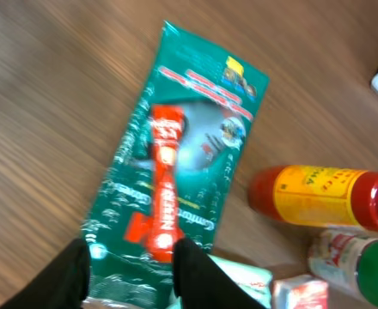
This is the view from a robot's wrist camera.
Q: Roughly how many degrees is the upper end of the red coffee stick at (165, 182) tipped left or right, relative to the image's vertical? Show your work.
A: Ends: upper (167, 106); lower (163, 262)
Result: right by 1°
